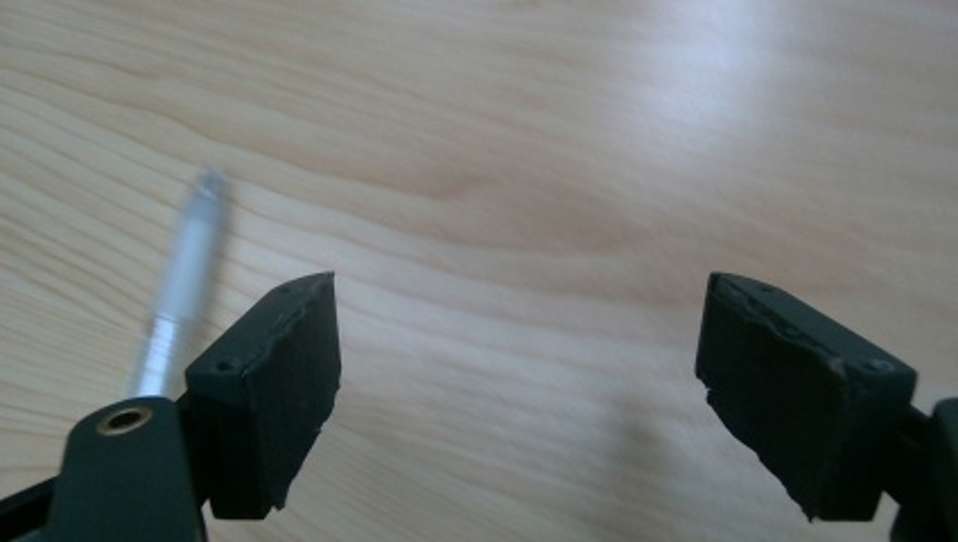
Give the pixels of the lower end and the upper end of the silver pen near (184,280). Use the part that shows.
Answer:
(153,398) and (215,169)
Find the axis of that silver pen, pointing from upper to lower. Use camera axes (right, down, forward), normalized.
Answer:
x=0.04, y=0.88, z=-0.48
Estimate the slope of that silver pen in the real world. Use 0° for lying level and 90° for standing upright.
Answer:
0 deg
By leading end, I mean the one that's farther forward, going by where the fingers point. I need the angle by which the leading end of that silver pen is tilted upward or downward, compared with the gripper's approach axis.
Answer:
44 deg up
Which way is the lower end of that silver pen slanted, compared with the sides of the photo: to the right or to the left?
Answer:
left
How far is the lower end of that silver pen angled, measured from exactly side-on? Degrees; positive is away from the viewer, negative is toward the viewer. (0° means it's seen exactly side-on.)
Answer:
-26
